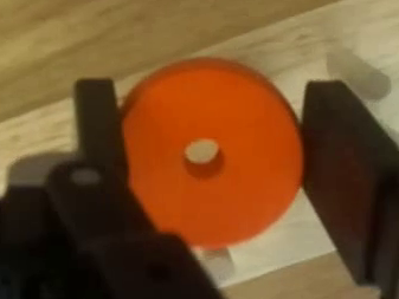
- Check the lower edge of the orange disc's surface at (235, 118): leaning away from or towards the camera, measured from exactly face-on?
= Away
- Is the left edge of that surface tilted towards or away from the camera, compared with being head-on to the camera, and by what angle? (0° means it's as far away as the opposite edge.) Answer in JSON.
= {"direction": "towards", "degrees": 4}
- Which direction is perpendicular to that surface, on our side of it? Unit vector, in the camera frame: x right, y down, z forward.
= x=0.03, y=0.24, z=-0.97
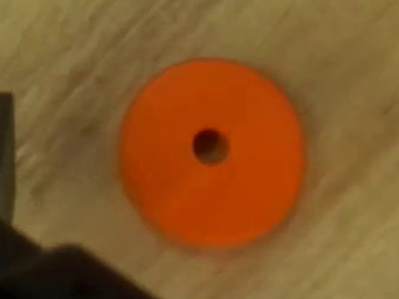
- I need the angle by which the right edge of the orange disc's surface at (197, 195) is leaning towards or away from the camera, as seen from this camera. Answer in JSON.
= {"direction": "away", "degrees": 4}
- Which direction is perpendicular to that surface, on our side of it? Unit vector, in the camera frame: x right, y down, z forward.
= x=0.08, y=0.00, z=-1.00
